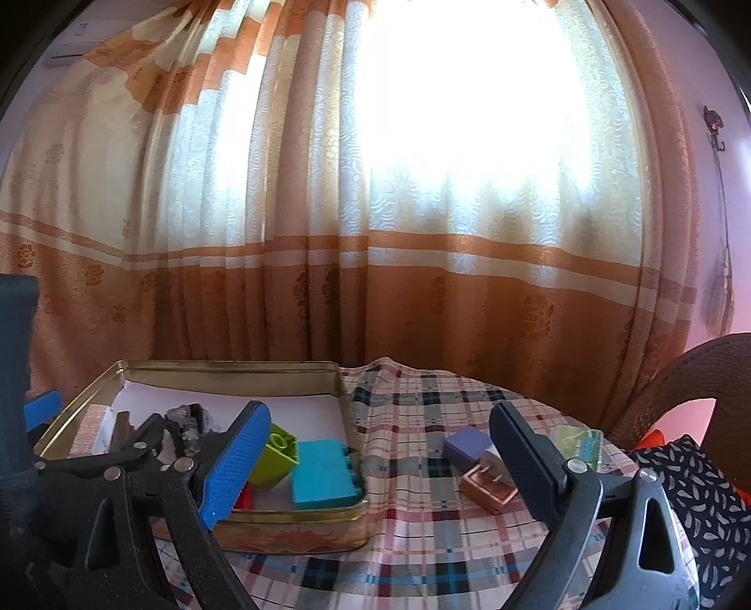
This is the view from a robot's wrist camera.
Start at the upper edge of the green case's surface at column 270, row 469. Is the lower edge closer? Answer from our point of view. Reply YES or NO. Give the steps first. Normal (right, down, forward): (0.22, 0.21, -0.95)
Result: NO
